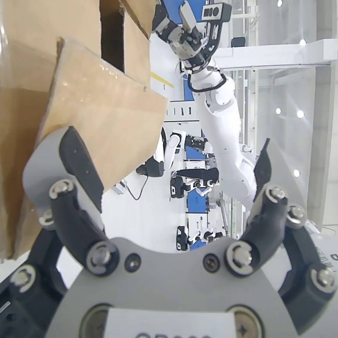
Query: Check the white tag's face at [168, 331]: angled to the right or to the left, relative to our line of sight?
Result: to the left
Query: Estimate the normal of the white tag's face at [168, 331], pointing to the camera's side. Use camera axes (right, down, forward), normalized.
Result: (-0.14, -0.66, -0.74)
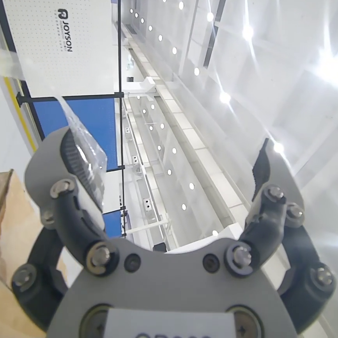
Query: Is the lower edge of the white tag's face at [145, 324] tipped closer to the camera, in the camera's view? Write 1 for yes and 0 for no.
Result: 1
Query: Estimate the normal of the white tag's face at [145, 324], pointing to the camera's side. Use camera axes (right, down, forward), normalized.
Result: (-0.03, -0.72, -0.70)
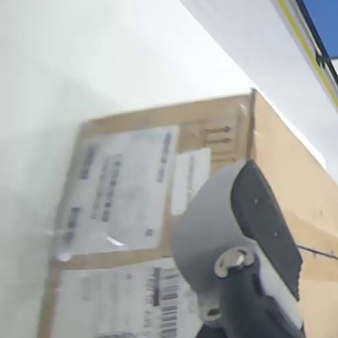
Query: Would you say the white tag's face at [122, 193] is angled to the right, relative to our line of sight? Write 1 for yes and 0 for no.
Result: 0
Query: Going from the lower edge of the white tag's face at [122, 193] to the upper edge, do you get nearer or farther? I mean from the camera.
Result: farther
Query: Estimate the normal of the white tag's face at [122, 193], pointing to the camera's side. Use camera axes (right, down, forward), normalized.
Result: (-0.63, -0.36, -0.69)
